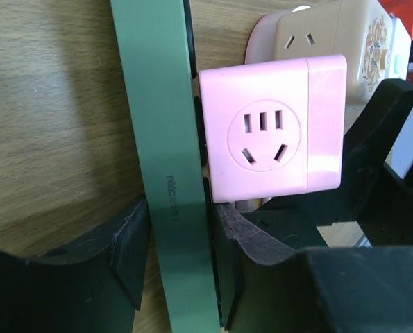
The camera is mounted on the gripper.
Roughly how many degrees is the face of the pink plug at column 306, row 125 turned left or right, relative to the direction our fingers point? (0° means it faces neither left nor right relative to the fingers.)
right by 1 deg
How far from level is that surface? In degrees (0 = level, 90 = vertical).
42 deg
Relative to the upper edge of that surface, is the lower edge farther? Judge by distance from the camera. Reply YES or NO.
YES
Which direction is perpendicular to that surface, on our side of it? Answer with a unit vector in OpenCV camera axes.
[0.06, 0.32, -0.95]
